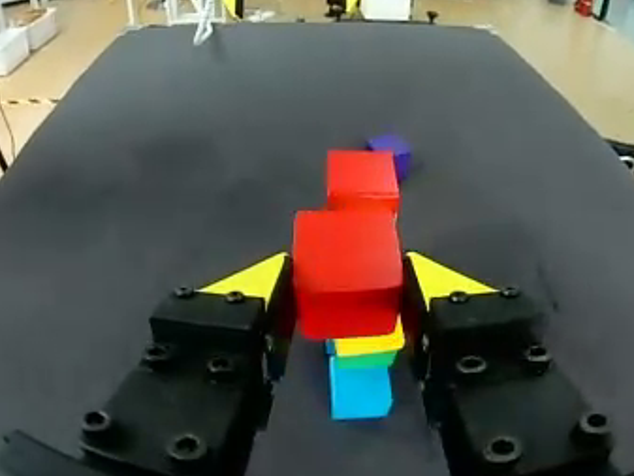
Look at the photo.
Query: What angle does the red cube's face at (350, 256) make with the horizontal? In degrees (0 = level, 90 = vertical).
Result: 4°
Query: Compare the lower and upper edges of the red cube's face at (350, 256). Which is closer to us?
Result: Lower
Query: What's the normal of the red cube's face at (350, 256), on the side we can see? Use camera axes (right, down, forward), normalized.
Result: x=-0.06, y=-0.67, z=-0.74
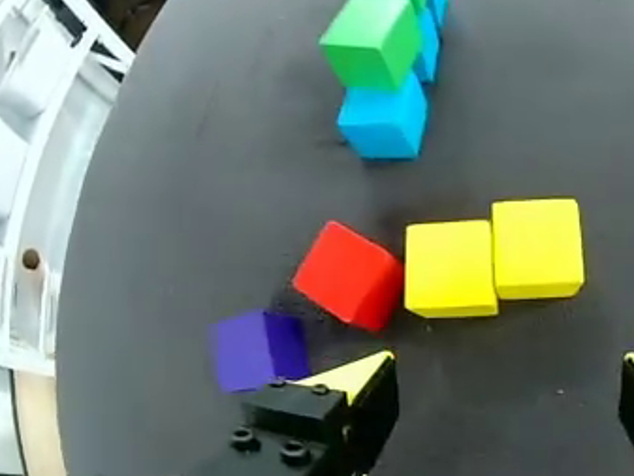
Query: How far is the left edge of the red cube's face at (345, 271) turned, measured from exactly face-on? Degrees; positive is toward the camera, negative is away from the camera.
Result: -24
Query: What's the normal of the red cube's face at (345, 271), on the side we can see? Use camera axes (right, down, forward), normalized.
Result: x=-0.45, y=-0.31, z=-0.83
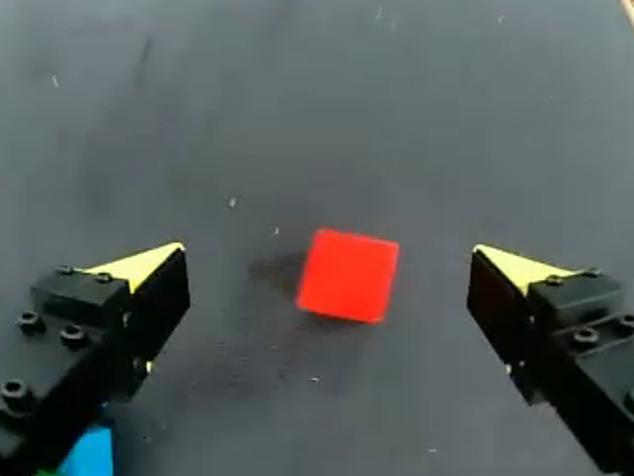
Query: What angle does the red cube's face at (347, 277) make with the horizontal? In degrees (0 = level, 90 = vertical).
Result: 2°
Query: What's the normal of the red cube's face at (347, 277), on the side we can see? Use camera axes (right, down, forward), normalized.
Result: x=-0.04, y=-0.20, z=-0.98
